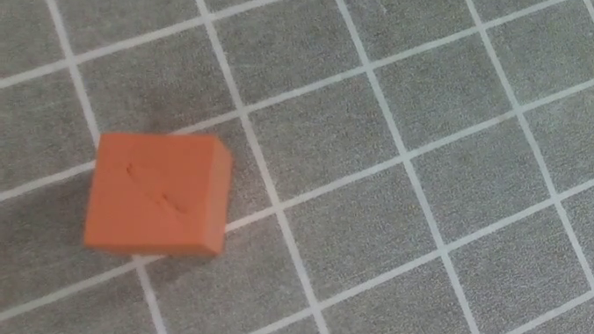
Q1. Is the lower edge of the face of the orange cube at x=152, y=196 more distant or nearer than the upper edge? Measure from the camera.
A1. Nearer

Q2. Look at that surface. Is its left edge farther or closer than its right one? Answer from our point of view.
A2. Farther

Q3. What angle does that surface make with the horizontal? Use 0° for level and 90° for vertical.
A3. 2°

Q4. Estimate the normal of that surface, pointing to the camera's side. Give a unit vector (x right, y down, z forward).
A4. (-0.10, -0.18, -0.98)

